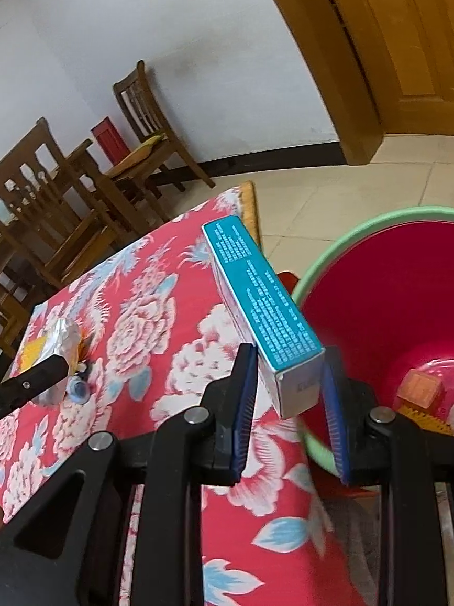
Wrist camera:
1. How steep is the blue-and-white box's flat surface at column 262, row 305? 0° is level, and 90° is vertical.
22 degrees.
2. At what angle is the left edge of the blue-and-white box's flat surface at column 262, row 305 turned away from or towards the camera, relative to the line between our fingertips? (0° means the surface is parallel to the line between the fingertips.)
Away from the camera by 2 degrees.
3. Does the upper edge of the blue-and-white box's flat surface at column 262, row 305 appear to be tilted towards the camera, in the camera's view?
No.
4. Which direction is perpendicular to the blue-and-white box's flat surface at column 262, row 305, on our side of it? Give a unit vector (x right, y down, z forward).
x=-0.19, y=-0.57, z=-0.80
